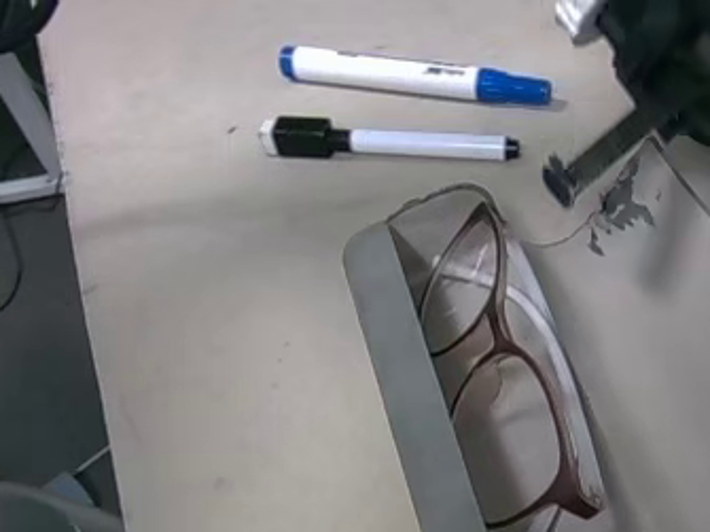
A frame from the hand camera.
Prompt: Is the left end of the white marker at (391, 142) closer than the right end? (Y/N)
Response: N

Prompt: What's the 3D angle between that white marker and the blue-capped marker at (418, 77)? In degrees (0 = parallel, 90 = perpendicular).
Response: 11°

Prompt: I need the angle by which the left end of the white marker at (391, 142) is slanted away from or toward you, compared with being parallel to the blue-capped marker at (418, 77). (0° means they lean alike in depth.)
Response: Toward by 10°

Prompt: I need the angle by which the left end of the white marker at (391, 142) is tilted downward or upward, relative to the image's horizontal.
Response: Up by 3°

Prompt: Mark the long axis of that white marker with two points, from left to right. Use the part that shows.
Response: (259, 135) and (518, 150)

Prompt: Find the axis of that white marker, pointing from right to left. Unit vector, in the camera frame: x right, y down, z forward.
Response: x=-0.95, y=-0.05, z=0.30

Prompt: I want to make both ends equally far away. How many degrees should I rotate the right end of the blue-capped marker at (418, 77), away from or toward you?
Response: Turn it away from me by 25°

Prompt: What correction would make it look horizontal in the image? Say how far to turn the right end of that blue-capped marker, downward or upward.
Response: Turn it up by 7°

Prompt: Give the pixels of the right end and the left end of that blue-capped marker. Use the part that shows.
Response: (550, 94) and (280, 61)

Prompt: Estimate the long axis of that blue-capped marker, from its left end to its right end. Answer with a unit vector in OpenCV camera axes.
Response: x=0.88, y=0.15, z=-0.45

